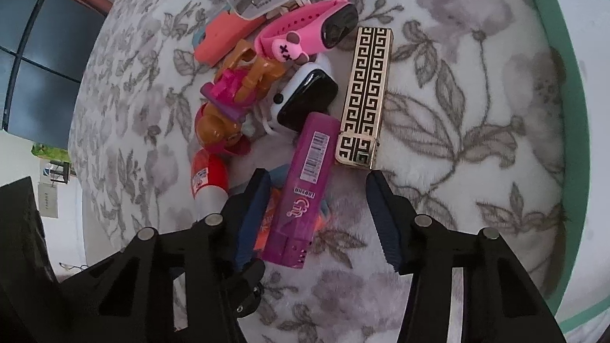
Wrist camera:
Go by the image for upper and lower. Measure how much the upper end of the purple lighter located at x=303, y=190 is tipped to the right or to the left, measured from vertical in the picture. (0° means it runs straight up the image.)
right by 16°
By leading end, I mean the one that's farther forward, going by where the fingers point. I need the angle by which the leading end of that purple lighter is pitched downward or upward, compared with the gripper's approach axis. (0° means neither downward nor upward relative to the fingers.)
up by 43°
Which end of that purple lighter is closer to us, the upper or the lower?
lower
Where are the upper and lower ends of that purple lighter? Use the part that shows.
x=324, y=113 and x=282, y=266
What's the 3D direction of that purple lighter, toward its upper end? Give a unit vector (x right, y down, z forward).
(0.26, -0.92, 0.29)
